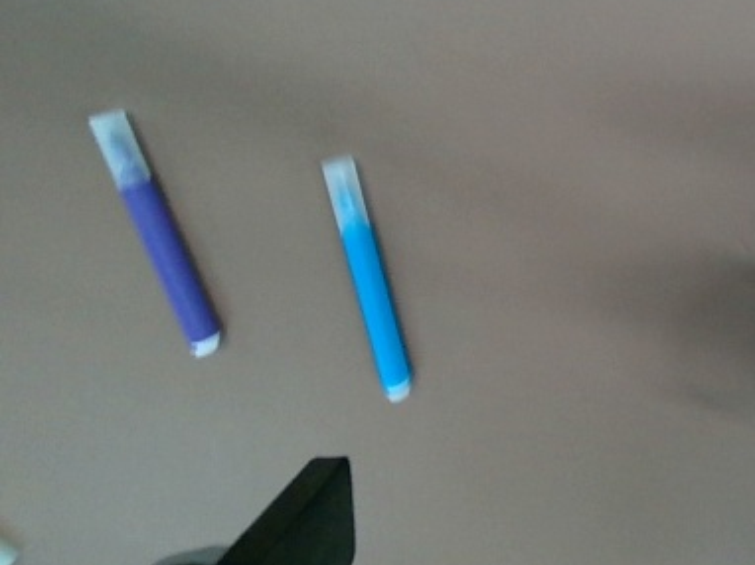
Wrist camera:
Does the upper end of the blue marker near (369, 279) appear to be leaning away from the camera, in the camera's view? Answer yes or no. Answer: no
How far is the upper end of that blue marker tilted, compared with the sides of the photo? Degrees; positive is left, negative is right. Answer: 15
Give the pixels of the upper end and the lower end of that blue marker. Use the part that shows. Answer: (337, 158) and (401, 400)
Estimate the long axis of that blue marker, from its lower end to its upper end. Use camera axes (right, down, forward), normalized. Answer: x=-0.24, y=-0.91, z=-0.34
